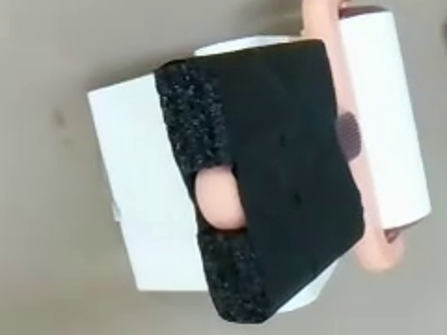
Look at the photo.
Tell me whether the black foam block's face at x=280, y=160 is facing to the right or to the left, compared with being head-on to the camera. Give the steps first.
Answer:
Normal (right, down, forward): [0.82, -0.13, -0.56]
Result: right
